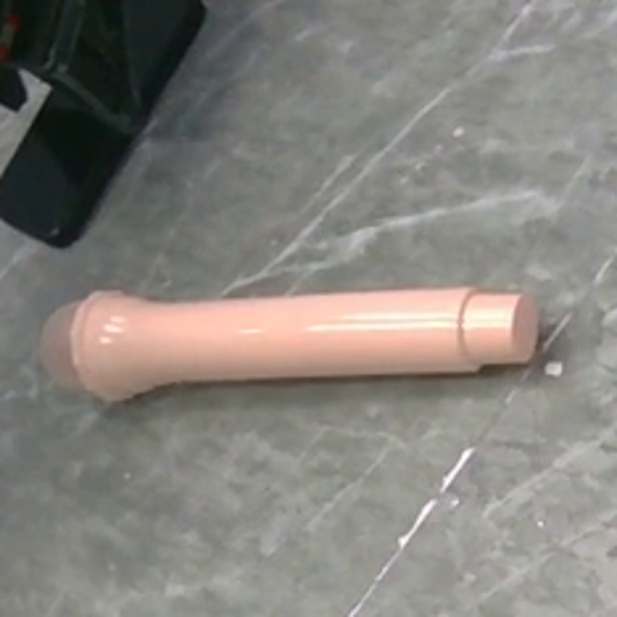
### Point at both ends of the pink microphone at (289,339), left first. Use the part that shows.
(42,350) and (536,328)

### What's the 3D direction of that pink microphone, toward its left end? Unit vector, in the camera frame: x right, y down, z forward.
x=-0.85, y=0.05, z=0.52

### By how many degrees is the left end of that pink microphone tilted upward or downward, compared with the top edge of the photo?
3 degrees down.

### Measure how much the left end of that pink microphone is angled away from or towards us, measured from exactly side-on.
34 degrees away.

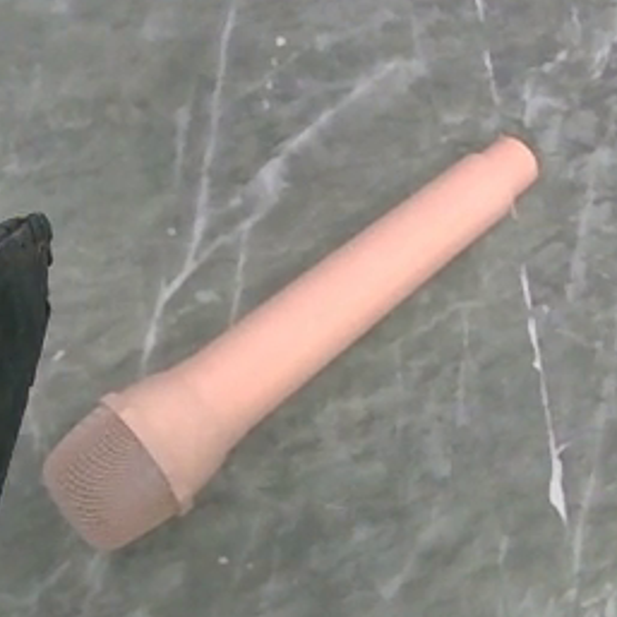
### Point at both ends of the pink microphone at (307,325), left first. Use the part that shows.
(67,519) and (527,147)

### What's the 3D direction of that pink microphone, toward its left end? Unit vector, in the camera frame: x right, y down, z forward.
x=-0.72, y=0.57, z=-0.39

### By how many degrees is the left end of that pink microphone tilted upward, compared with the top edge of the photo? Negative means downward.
-39

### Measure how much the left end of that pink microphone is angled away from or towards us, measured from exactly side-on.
24 degrees towards.

